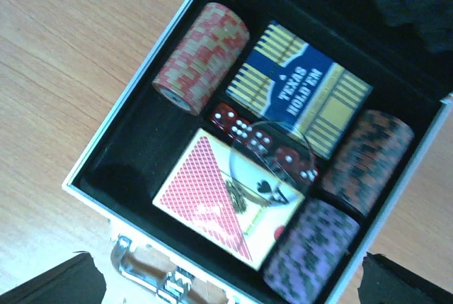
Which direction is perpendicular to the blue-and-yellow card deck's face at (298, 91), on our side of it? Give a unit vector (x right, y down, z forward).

x=0.06, y=-0.08, z=-0.99

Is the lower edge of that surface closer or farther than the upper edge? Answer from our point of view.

Closer.

